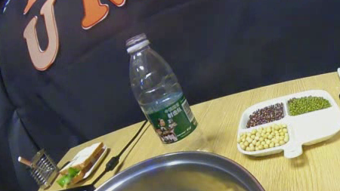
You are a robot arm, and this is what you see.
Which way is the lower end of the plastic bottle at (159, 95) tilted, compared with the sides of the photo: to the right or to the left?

To the right.

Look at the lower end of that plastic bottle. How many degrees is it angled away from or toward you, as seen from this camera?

2° away from me.

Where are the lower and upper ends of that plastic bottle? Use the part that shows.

(192, 153) and (133, 36)

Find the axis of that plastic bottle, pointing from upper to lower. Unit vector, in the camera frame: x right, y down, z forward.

[0.44, 0.90, 0.05]

